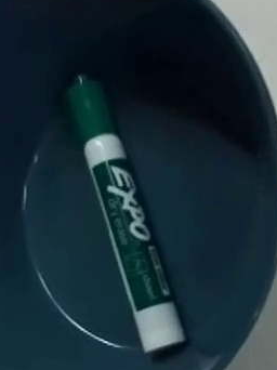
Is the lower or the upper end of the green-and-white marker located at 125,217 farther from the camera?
Upper.
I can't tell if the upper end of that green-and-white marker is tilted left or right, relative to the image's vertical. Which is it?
Left.
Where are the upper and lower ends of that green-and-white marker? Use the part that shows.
79,76 and 167,348
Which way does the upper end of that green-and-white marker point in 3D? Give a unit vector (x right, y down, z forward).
(-0.30, -0.92, 0.27)
